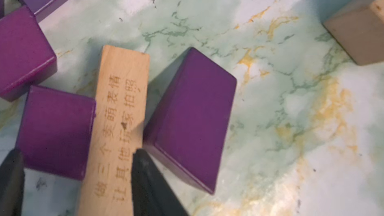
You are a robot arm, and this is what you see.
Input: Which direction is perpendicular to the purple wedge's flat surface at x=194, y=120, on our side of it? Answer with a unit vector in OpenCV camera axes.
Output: x=0.52, y=-0.34, z=-0.78
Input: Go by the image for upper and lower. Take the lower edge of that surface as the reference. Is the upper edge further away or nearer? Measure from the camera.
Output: Further away
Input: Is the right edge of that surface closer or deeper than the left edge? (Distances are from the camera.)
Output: Deeper
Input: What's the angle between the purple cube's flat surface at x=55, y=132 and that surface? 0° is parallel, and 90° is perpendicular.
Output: 17°
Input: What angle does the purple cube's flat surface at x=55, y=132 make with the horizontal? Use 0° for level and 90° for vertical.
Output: 0°
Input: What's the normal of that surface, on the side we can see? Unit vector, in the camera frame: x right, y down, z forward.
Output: x=0.42, y=-0.09, z=-0.90
